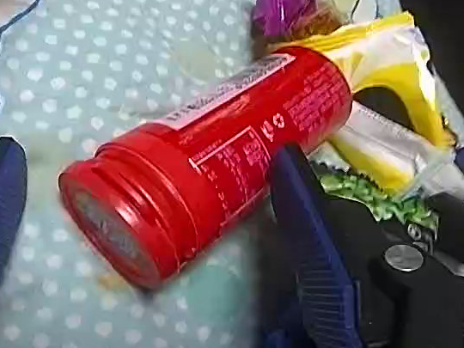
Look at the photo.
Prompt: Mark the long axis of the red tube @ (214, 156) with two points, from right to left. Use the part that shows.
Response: (331, 60) and (93, 245)

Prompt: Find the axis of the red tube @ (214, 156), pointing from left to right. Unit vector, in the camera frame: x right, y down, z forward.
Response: (0.57, -0.49, 0.66)

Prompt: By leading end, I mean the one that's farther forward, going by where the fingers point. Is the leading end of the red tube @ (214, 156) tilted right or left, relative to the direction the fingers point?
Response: right

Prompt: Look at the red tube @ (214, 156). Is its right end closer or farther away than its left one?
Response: farther away

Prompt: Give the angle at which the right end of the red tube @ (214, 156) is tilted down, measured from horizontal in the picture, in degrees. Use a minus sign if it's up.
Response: -38

